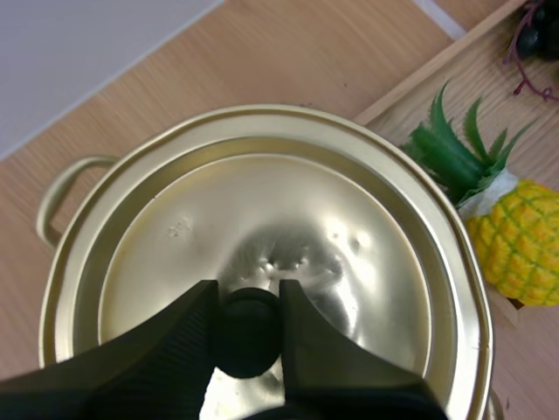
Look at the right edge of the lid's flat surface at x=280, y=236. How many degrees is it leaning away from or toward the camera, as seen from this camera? Toward by 3 deg.
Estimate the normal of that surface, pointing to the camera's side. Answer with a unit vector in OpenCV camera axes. [-0.06, -0.07, -1.00]
